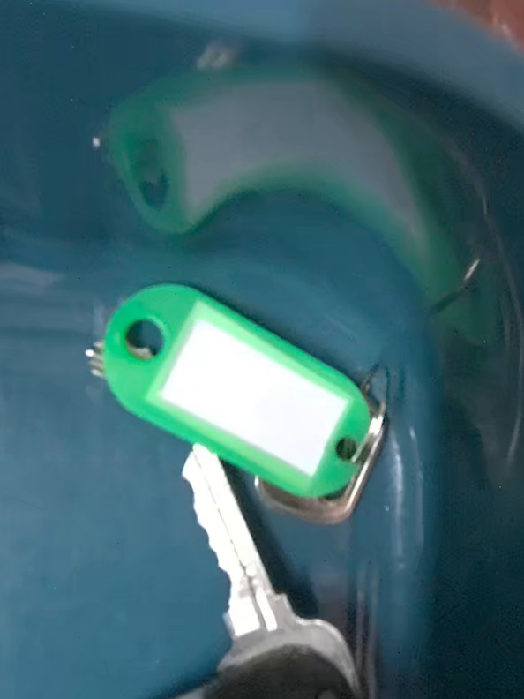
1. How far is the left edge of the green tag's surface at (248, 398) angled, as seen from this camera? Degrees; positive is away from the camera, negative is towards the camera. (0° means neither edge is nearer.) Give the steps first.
Normal (right, down, forward): [0.11, 0.04, -0.99]
Result: -5
